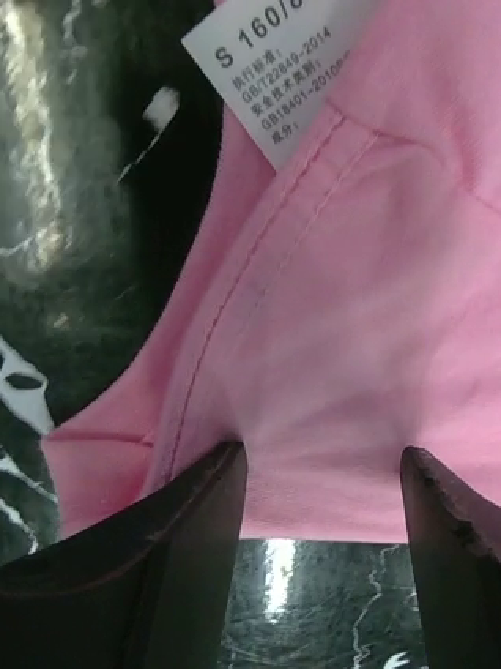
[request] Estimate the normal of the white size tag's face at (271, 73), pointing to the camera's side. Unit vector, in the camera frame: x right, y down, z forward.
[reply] (0.03, 0.48, -0.88)
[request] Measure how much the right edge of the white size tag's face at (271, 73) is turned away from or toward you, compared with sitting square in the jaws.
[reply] 8° away.
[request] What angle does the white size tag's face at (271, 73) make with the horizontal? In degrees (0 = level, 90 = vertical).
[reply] 2°.
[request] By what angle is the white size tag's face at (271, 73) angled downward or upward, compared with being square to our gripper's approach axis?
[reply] 16° up.
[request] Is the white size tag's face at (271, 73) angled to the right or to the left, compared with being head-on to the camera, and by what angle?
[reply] 4° right.
